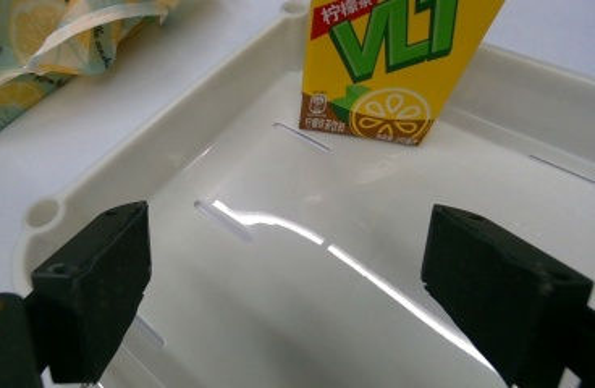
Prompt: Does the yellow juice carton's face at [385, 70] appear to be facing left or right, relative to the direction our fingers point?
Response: Left.

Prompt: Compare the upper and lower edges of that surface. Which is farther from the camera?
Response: Lower.

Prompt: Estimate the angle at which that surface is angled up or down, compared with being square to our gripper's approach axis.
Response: Down by 37 degrees.

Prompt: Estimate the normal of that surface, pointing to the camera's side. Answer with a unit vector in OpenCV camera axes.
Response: x=-0.16, y=0.80, z=-0.58

